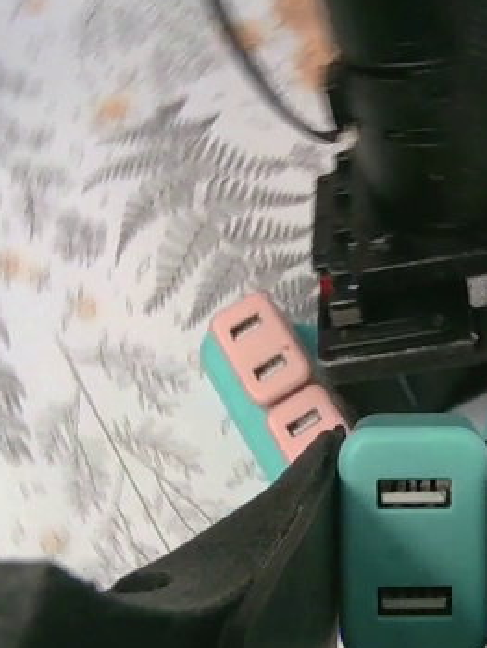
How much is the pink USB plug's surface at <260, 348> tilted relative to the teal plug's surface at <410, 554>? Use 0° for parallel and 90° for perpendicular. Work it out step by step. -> Normal (right, down, forward): x=-0.15, y=-0.35, z=-0.93
Other normal: x=-0.22, y=-0.04, z=-0.98
Result: 18 deg
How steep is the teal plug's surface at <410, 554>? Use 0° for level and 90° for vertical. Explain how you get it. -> Normal (right, down, forward): x=-0.22, y=-0.04, z=-0.98
Up: x=-0.07, y=-0.35, z=-0.93
Result: 20 deg
